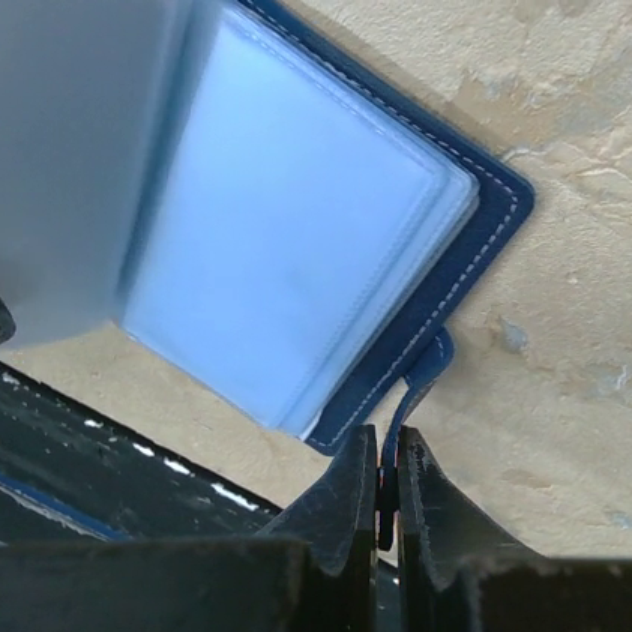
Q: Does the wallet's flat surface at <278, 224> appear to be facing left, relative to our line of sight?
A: Yes.
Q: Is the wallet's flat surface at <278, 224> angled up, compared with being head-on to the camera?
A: No.
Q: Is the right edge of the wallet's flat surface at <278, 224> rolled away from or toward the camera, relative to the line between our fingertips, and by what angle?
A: 14° toward.
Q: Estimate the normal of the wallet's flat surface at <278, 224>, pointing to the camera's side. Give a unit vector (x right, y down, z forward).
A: (-0.35, 0.50, -0.79)
